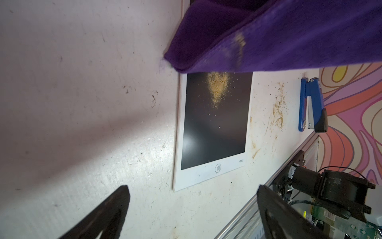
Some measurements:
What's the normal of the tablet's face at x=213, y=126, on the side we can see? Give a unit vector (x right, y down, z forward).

[0.58, 0.13, -0.81]

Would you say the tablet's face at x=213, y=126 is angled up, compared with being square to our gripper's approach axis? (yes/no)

Yes

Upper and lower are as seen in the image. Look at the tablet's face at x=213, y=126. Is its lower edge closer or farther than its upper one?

Farther

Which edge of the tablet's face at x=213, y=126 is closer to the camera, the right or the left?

Left

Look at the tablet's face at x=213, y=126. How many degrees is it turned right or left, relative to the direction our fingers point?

Right by 37 degrees

